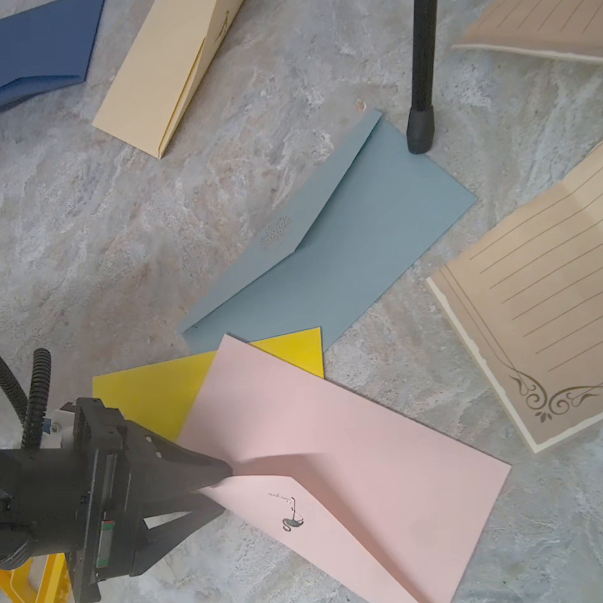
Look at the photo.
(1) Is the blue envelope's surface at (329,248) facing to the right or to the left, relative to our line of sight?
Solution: to the left
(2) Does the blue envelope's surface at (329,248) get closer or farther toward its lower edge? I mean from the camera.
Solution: closer
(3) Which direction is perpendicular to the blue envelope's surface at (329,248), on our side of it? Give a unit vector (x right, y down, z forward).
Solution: x=-0.36, y=-0.35, z=-0.87
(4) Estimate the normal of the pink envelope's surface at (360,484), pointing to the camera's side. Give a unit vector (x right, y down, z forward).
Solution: x=-0.35, y=-0.35, z=-0.87
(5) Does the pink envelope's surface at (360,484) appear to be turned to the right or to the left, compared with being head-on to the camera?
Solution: to the left
